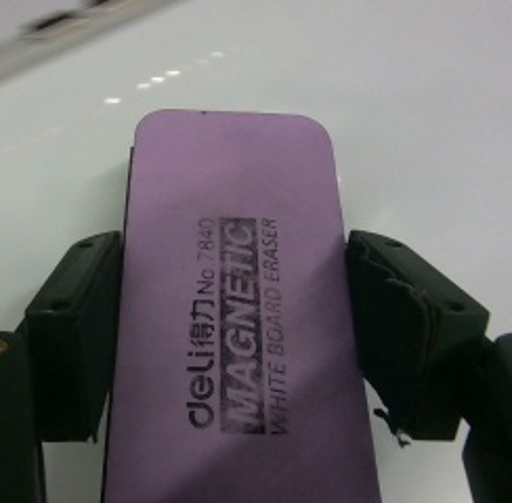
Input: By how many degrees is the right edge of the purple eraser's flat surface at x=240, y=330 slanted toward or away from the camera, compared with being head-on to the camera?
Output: 8 deg away from the camera
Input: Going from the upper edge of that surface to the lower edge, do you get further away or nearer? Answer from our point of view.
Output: Nearer
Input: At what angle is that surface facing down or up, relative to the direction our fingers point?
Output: 42 deg up
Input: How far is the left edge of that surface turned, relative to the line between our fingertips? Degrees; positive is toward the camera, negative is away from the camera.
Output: 2
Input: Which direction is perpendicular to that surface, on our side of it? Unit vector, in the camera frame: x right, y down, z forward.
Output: [0.16, -0.42, -0.89]
